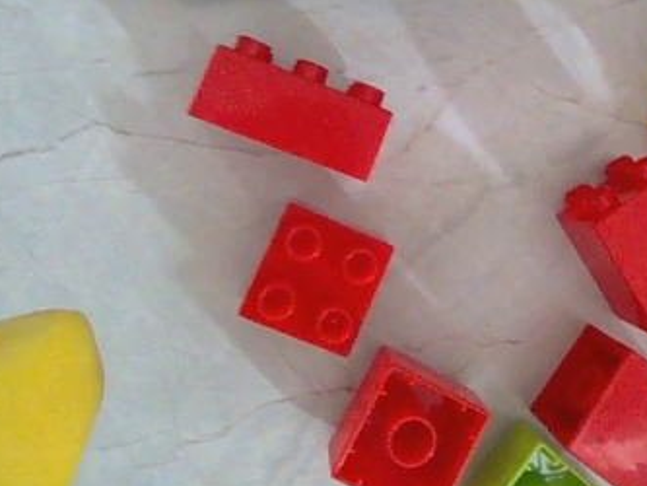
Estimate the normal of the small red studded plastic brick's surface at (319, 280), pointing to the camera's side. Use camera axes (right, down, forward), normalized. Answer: (0.03, 0.08, -1.00)
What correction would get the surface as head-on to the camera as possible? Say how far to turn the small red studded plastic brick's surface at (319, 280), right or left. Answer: Turn it 2 deg left
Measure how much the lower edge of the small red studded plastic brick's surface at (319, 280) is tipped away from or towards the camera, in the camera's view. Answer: 7 deg away
